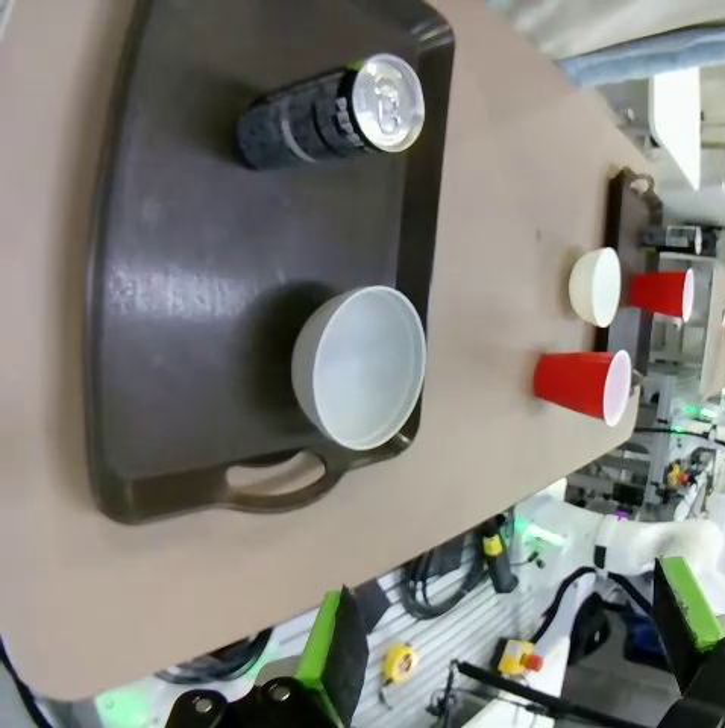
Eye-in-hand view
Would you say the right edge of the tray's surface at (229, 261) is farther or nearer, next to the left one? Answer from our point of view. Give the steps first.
Normal (right, down, forward): x=0.73, y=0.13, z=-0.67
Result: Farther

